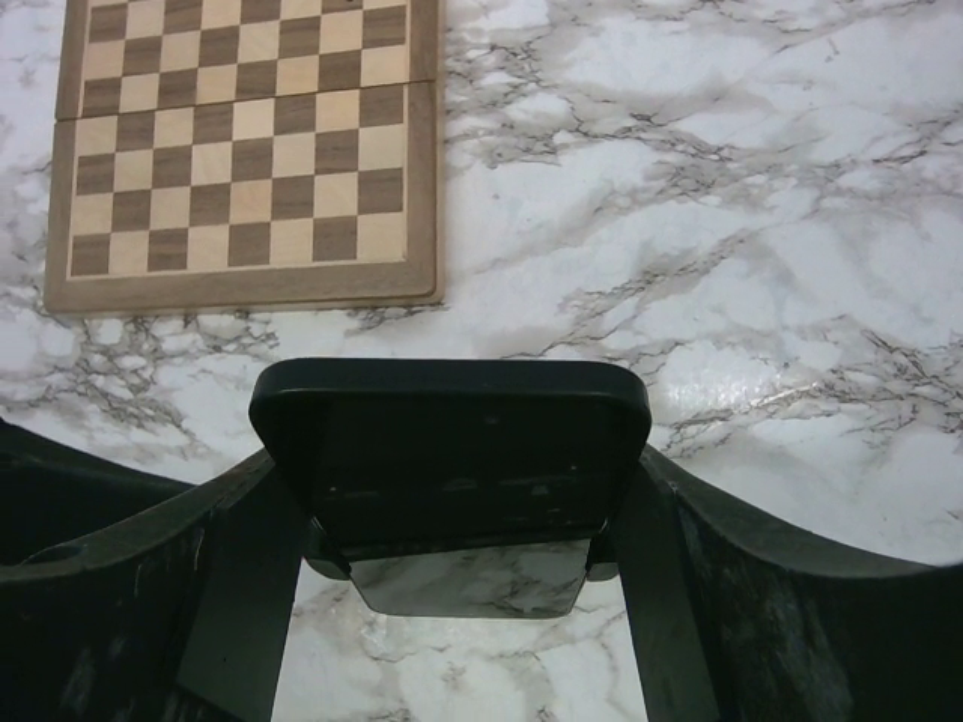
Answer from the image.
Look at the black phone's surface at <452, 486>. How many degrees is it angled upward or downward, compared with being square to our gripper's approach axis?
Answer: downward by 3°
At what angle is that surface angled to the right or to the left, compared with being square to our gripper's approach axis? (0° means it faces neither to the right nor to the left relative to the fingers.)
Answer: 0°
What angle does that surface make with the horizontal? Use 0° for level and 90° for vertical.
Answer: 60°
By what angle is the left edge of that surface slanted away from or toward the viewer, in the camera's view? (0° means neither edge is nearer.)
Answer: away from the viewer by 3°
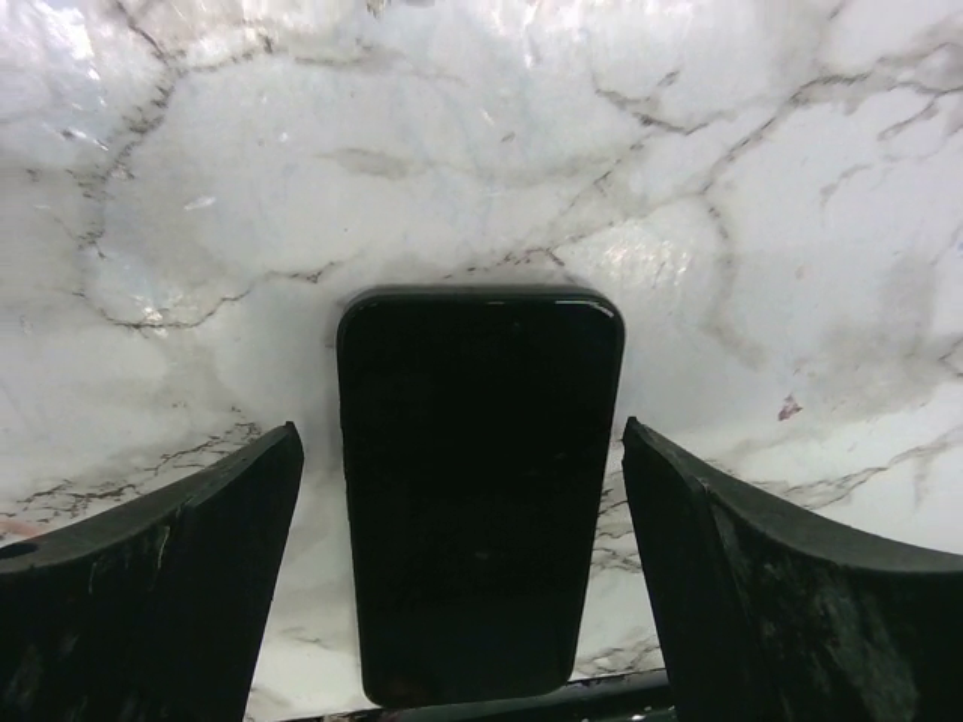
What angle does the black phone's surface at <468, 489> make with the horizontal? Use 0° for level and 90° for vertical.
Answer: 1°
